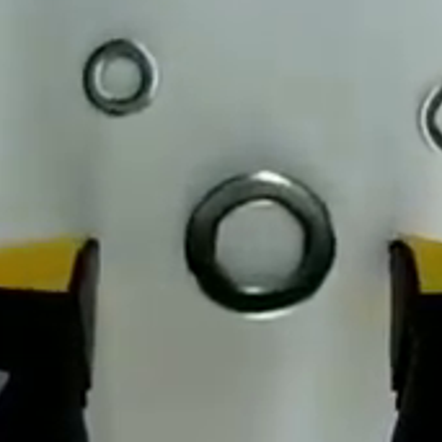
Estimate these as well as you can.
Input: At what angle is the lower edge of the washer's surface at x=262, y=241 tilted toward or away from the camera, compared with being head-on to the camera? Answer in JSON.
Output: {"direction": "away", "degrees": 7}
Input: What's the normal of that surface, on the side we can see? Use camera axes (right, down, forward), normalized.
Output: (-0.03, 0.09, -1.00)
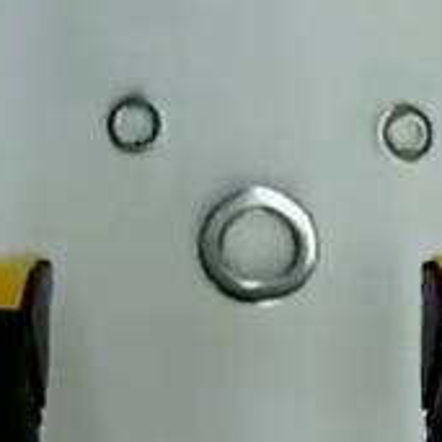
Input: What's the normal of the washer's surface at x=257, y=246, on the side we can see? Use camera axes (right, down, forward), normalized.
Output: (-0.03, -0.06, -1.00)
